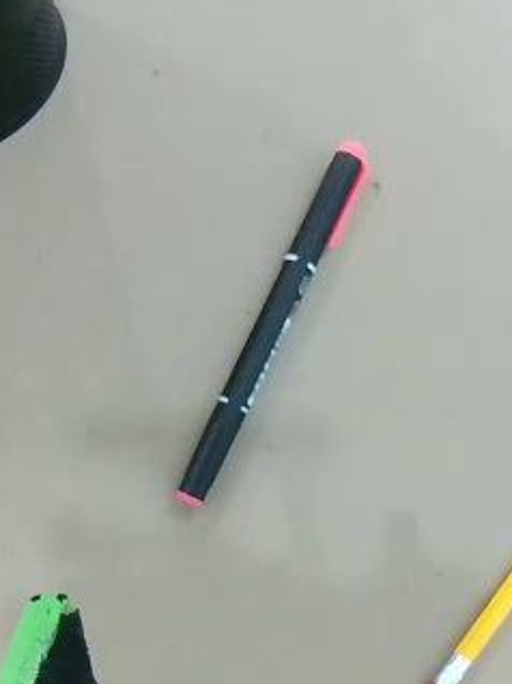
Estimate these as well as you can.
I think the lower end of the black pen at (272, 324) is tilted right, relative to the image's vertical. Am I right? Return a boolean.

False

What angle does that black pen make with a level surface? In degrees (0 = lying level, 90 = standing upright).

0°

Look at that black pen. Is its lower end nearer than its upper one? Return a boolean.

True

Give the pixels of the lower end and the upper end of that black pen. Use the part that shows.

(185, 504) and (361, 146)

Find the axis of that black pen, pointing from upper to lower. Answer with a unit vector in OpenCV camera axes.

[-0.43, 0.88, -0.21]

